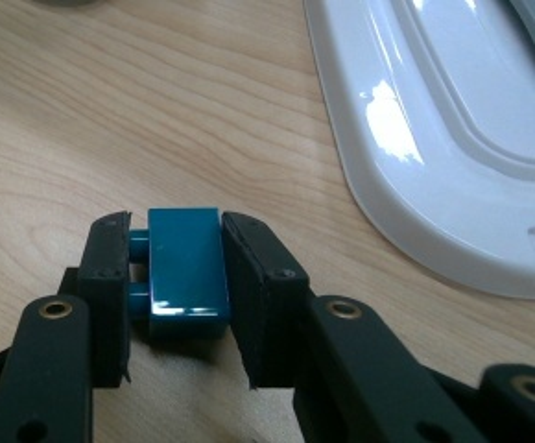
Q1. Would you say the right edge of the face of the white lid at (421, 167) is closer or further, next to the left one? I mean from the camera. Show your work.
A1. Normal (right, down, forward): x=0.32, y=-0.55, z=-0.77
Result: Further.

